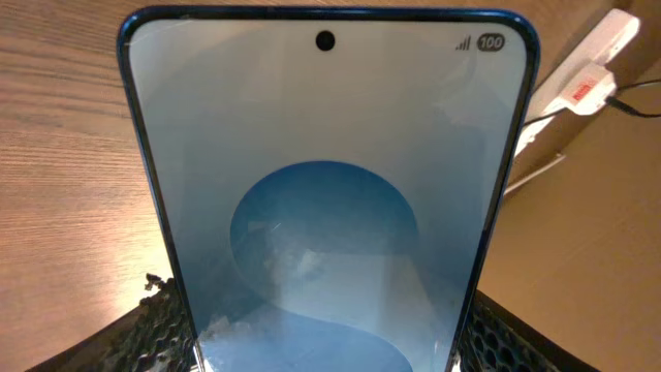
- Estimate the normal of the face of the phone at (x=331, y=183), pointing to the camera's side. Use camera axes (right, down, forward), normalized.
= x=-0.02, y=0.43, z=-0.90
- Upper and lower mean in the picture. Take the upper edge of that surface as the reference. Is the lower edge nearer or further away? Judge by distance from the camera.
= further away
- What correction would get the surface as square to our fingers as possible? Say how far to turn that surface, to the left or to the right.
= turn it right by 1°
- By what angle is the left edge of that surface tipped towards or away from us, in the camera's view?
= away by 1°
